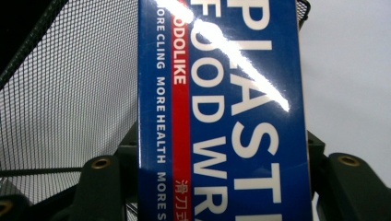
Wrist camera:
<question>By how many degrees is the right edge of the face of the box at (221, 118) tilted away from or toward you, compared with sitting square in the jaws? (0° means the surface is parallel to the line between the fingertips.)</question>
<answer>away from me by 1°</answer>
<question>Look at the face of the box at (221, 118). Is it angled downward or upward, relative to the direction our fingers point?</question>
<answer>upward</answer>
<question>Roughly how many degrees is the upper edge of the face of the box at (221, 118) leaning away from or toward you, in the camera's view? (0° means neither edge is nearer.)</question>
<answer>away from me by 2°</answer>
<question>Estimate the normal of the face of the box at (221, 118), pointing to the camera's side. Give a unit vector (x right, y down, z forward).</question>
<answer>[0.02, -0.07, -1.00]</answer>
